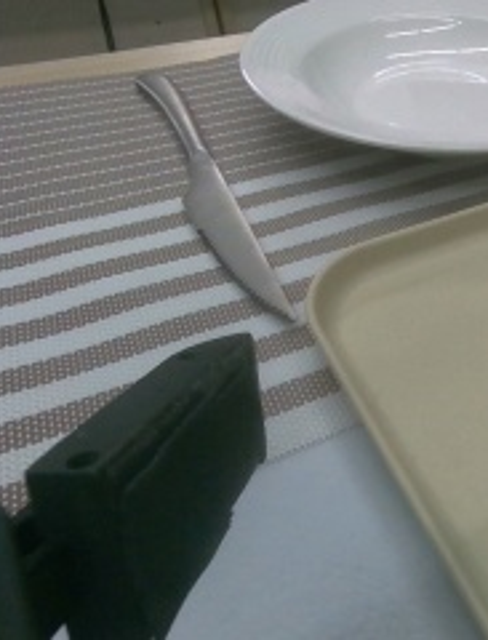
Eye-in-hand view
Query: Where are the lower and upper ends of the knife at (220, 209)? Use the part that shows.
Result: (277, 329) and (155, 70)
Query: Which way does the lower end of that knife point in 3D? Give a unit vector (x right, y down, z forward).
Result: [0.26, 0.65, -0.72]
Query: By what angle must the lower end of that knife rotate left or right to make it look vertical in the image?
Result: Turn it left by 25 degrees.
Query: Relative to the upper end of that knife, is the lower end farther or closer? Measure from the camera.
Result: Closer.
